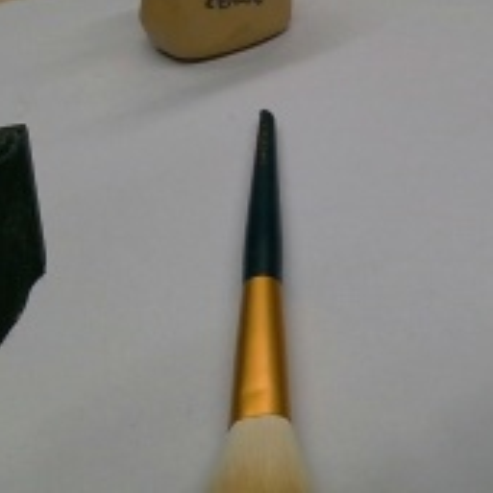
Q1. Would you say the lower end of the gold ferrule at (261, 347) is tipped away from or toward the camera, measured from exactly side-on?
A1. Toward the camera.

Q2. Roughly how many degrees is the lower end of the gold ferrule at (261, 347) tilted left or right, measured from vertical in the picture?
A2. 0 degrees.

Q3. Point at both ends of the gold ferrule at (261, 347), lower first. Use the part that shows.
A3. (261, 422) and (261, 278)

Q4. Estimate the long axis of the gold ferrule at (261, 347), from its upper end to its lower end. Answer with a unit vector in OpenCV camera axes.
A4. [-0.02, 0.73, -0.68]

